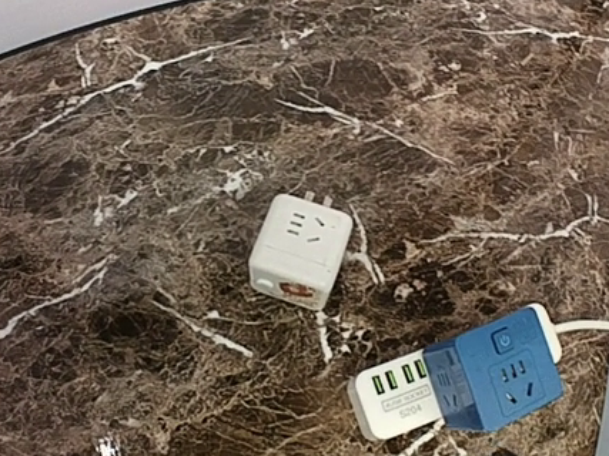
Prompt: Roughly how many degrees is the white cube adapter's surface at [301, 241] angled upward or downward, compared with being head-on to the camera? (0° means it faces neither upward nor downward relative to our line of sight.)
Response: up by 24 deg

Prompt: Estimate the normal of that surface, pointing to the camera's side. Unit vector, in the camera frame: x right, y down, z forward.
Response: (0.06, -0.43, -0.90)

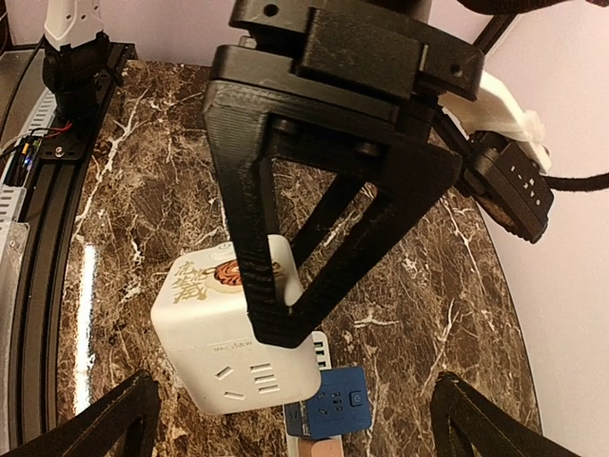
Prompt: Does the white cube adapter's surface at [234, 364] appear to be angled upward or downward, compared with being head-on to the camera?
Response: down

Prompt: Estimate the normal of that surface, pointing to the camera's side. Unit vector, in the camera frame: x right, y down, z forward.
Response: (0.11, 0.30, -0.95)

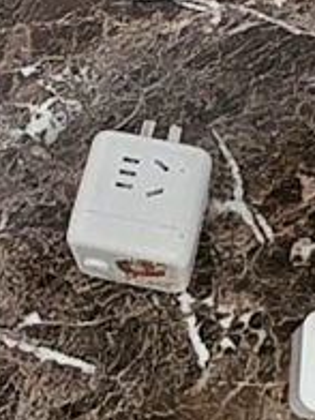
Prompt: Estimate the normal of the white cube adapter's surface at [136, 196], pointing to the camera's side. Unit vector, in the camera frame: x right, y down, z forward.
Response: (-0.03, -0.35, -0.94)

